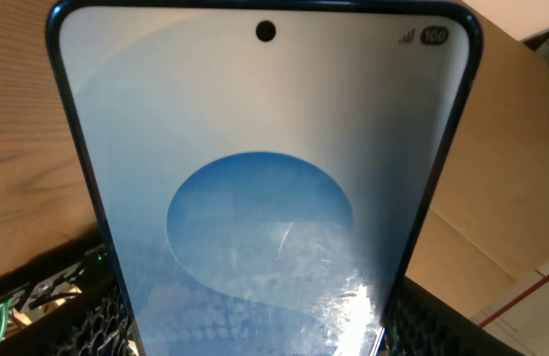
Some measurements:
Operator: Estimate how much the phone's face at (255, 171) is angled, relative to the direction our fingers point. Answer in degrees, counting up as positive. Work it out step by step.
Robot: Normal (right, down, forward): [0.01, 0.46, -0.89]
Fingers: [-0.03, -0.44, 0.90]
Result: -1
